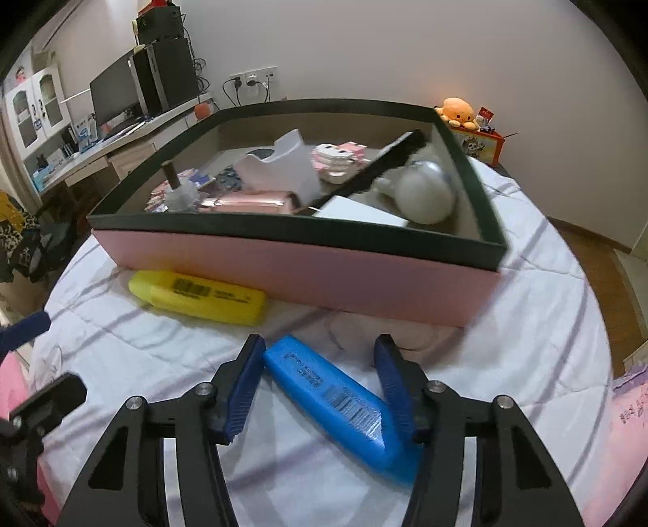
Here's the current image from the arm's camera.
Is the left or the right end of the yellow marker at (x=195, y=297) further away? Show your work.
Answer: Ends: left (x=129, y=282); right (x=263, y=310)
Axis, right to left (right, down, forward): [-0.99, -0.12, 0.09]
Result: left
